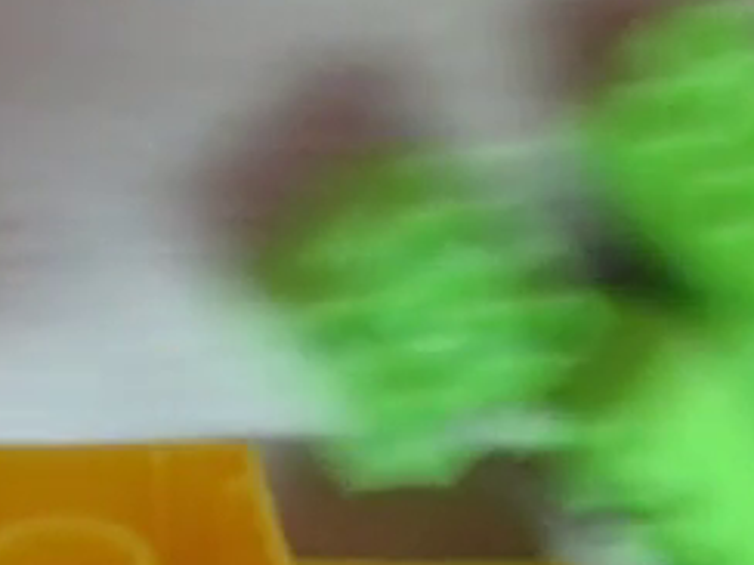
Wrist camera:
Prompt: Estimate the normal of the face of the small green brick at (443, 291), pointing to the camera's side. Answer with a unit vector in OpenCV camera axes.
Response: (0.38, 0.19, -0.90)

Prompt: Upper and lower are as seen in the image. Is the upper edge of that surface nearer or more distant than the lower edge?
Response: Nearer

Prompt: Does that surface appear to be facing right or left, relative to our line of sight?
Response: Right

